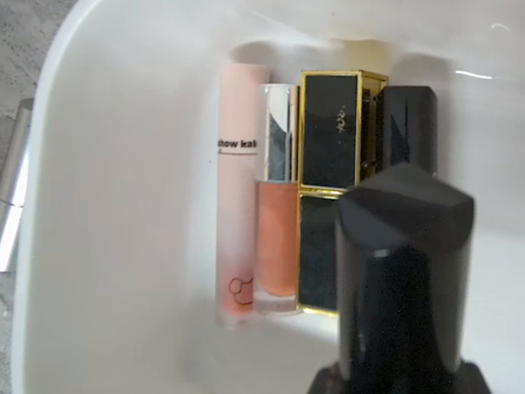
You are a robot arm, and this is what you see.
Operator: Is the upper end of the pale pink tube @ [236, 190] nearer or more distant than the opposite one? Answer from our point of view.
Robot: nearer
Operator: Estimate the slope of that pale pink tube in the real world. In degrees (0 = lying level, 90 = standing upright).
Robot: 1 deg
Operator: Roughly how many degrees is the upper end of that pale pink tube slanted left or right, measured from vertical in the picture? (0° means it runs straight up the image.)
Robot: 1 deg right
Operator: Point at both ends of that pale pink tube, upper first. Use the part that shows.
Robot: [239, 63] and [233, 325]
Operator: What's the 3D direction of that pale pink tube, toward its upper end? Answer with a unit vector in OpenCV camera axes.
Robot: [0.01, -0.98, -0.17]
